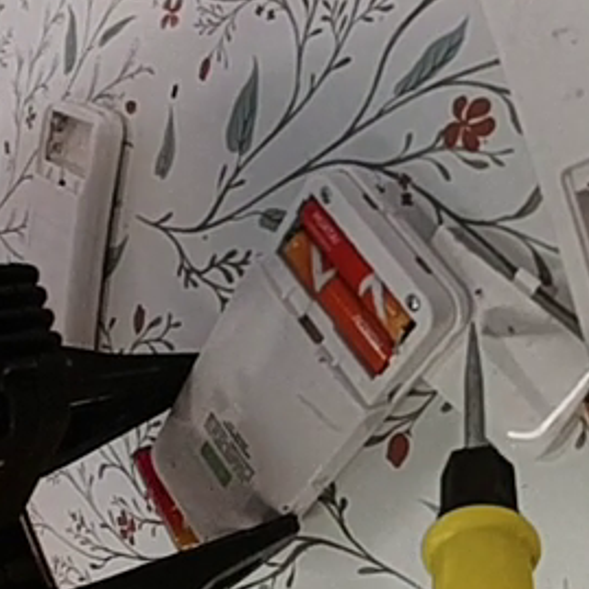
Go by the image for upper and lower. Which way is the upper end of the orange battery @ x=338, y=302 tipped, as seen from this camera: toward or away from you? away from me
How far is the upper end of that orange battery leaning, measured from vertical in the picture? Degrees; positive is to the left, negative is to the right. 38
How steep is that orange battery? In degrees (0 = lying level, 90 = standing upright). 4 degrees
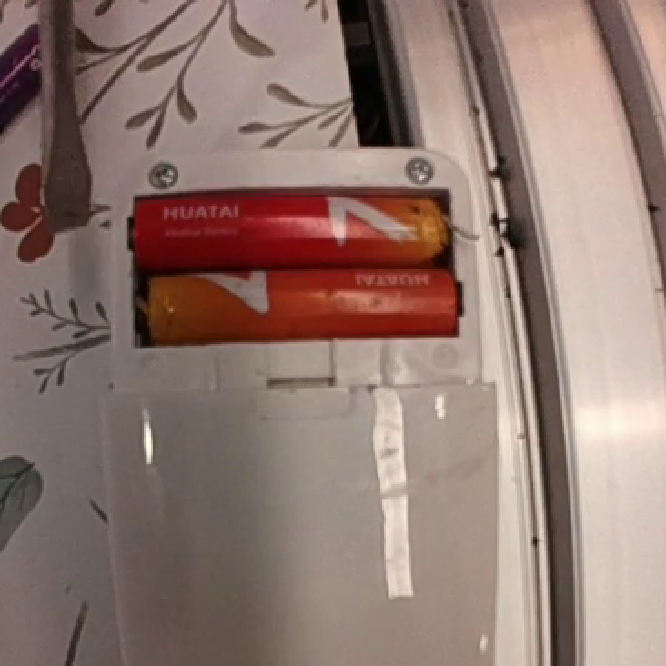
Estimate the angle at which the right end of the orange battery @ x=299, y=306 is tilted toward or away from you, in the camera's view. away from me by 3 degrees
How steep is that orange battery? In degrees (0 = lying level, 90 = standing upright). 7 degrees
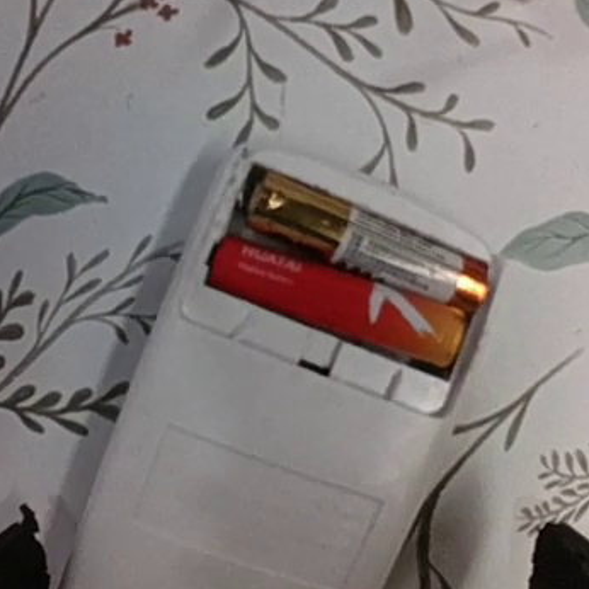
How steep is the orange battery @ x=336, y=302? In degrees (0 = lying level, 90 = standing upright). 1 degree
